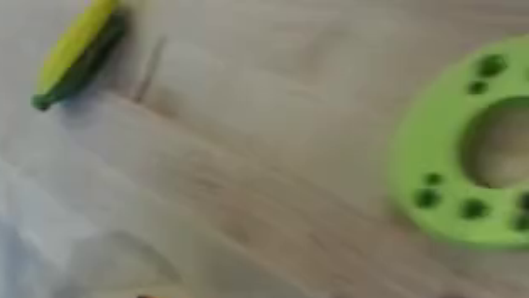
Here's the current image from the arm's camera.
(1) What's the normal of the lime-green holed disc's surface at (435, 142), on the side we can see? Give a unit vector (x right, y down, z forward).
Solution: [-0.54, -0.14, -0.83]
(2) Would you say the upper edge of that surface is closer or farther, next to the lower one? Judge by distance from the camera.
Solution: Farther.
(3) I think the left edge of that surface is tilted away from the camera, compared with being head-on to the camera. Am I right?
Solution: Yes.
